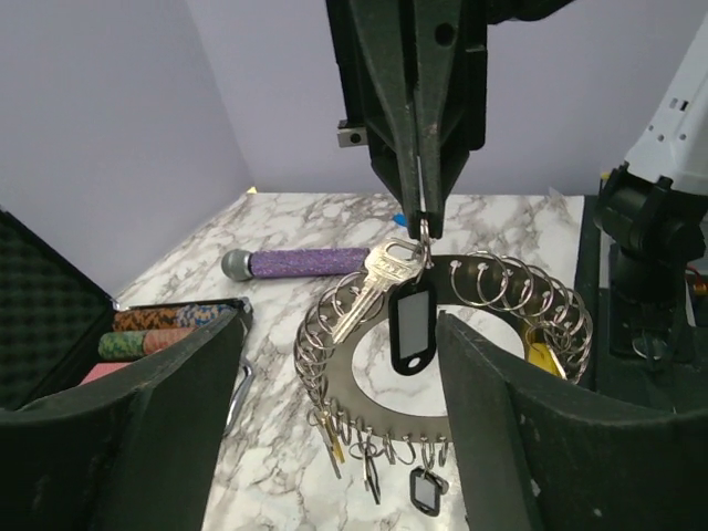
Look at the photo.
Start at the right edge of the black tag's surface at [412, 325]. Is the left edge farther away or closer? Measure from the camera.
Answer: closer
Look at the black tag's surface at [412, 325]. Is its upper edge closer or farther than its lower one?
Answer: closer
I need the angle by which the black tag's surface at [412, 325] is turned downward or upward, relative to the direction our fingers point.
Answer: upward by 32°
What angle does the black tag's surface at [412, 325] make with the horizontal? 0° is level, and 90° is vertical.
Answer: 79°
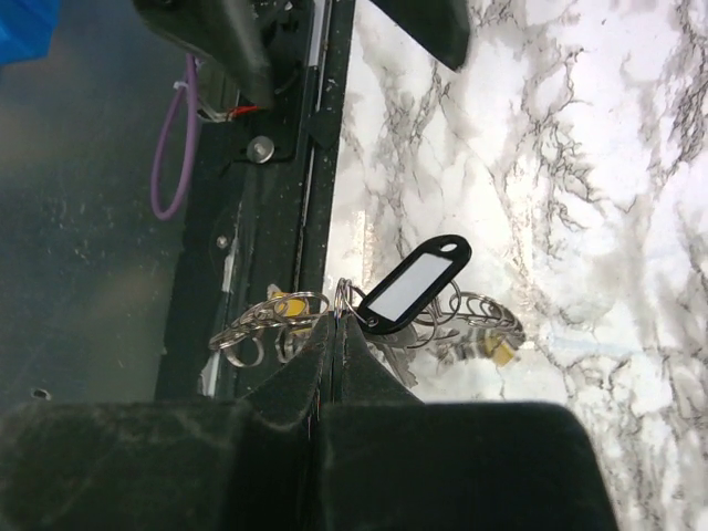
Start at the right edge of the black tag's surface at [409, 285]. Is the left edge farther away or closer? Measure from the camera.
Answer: farther away
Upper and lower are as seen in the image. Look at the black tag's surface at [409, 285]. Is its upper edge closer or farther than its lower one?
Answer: farther
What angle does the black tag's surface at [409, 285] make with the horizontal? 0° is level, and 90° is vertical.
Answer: 29°
